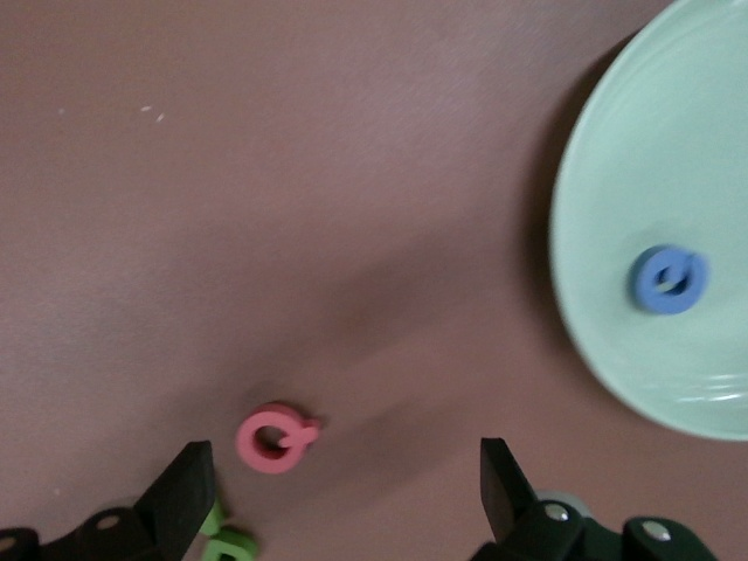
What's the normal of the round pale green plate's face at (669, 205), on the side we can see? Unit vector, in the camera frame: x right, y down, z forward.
x=0.05, y=0.17, z=-0.98

